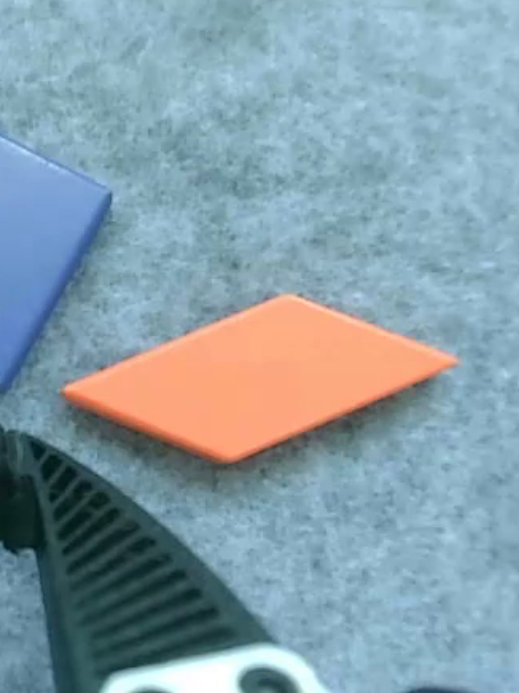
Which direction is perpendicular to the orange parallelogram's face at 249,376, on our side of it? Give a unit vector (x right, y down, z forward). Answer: (0.24, -0.21, -0.95)
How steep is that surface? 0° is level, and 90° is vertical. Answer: 3°
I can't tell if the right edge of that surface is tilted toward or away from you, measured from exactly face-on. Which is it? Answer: away
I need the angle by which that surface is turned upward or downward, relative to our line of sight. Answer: 10° up
